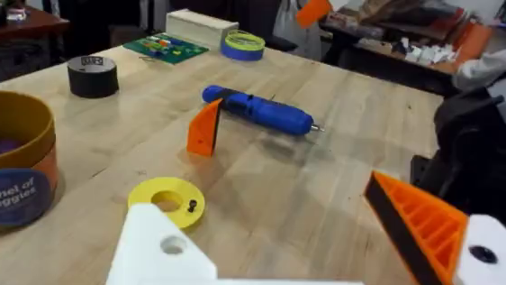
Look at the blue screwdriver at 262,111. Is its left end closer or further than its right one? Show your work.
Ends: left 203,89; right 322,133
Axis, right to left (right, down, forward): x=-0.89, y=-0.37, z=0.25
Result: Further
